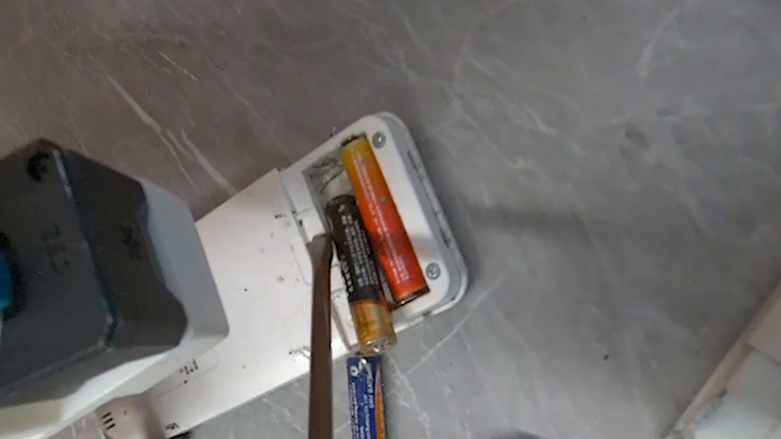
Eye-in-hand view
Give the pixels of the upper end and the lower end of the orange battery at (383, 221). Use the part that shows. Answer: (352, 140) and (412, 300)
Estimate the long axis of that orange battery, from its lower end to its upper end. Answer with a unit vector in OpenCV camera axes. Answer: x=-0.37, y=-0.90, z=0.23
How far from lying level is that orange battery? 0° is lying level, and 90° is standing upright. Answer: 0°
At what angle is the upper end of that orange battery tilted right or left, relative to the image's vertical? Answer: 21° left
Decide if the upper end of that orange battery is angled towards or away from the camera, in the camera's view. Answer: away from the camera
